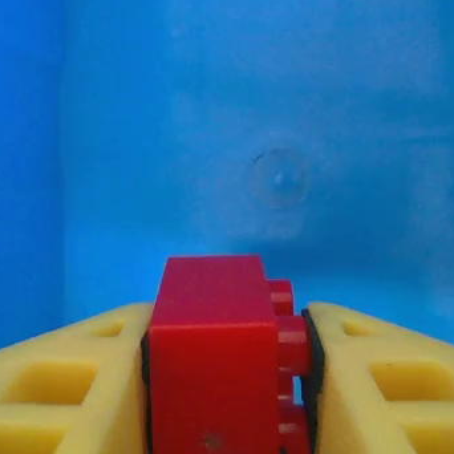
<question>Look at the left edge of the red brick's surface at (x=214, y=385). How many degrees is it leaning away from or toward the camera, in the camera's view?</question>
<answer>1° away from the camera</answer>
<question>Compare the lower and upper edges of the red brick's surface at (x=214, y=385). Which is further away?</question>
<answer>the lower edge</answer>
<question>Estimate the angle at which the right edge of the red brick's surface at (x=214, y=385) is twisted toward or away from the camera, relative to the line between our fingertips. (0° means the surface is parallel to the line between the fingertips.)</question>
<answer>1° away from the camera</answer>
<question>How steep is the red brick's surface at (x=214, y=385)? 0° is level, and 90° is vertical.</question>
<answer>18°</answer>
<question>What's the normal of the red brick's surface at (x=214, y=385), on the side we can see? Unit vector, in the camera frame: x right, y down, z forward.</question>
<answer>x=0.01, y=0.24, z=-0.97</answer>
